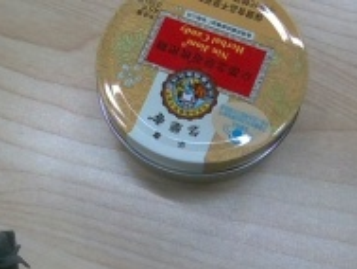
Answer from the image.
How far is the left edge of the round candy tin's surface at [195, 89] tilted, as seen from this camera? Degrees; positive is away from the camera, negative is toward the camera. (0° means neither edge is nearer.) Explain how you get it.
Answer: Normal (right, down, forward): x=0.01, y=-0.41, z=-0.91
Result: -3
